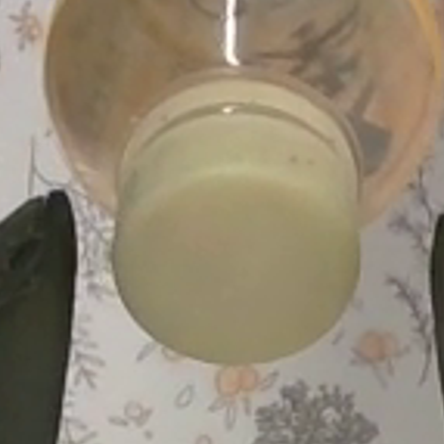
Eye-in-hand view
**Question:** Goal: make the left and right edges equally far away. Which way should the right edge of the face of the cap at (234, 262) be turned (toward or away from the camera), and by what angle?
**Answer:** 0 degrees

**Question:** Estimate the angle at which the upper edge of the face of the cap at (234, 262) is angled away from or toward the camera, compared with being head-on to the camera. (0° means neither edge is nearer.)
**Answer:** Toward by 32 degrees

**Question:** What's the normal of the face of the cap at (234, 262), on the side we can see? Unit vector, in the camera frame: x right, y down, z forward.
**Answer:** x=-0.02, y=0.51, z=-0.86

